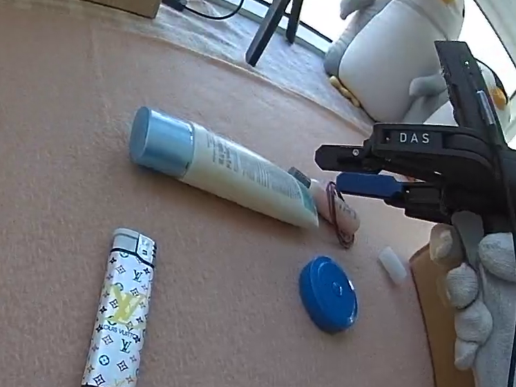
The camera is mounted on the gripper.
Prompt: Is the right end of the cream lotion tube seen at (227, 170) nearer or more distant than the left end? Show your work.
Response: Ends: right (320, 219); left (130, 129)
Axis, left to right (right, down, forward): x=0.77, y=0.34, z=0.55
Result: More distant.

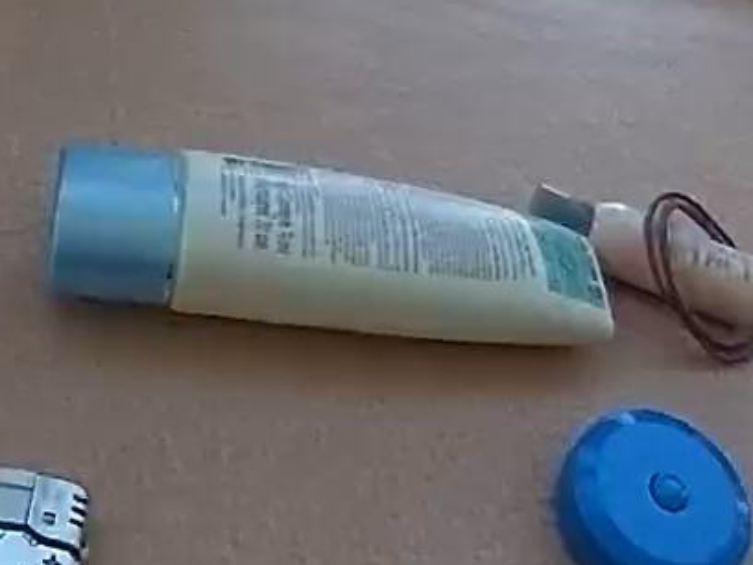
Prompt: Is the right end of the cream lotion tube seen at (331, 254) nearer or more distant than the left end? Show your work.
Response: Ends: right (618, 295); left (43, 223)
Axis, left to right (right, down, forward): x=0.95, y=0.11, z=0.30
Result: More distant.

